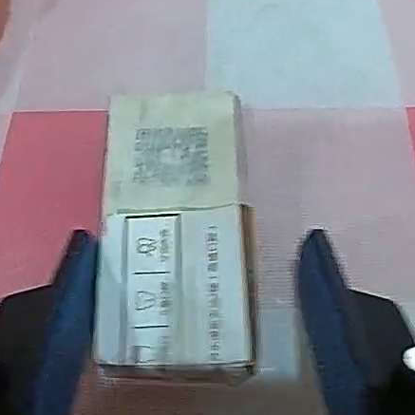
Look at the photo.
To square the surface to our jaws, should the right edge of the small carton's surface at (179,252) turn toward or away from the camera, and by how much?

turn it 4 degrees away from the camera

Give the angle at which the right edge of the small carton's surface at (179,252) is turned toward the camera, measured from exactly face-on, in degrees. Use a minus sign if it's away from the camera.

6

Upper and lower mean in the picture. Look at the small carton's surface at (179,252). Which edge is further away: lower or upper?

upper

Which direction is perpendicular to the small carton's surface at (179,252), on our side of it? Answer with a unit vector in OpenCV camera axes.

(-0.05, -0.47, -0.88)

